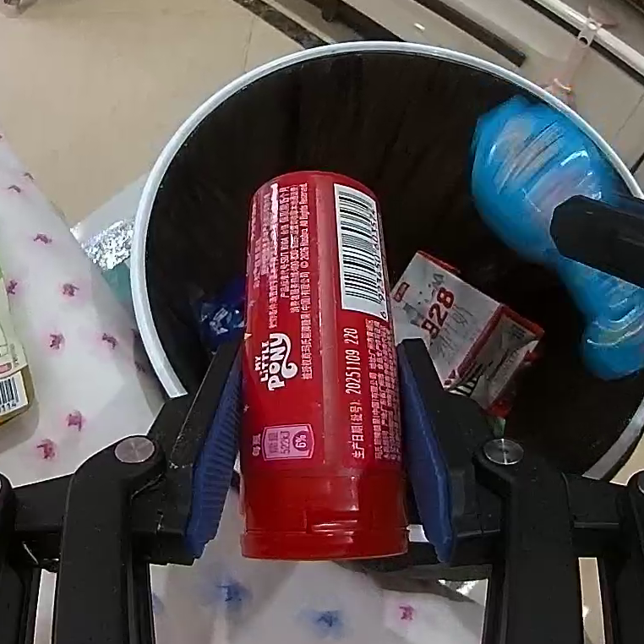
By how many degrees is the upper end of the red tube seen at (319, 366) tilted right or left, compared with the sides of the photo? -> Left by 1 degree.
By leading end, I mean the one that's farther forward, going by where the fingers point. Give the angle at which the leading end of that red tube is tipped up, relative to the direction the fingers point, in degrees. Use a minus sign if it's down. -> 42
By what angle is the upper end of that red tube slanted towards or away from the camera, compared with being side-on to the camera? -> Away by 20 degrees.
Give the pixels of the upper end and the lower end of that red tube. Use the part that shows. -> (315, 171) and (322, 559)
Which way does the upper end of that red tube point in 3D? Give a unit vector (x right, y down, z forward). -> (-0.02, -0.93, 0.38)
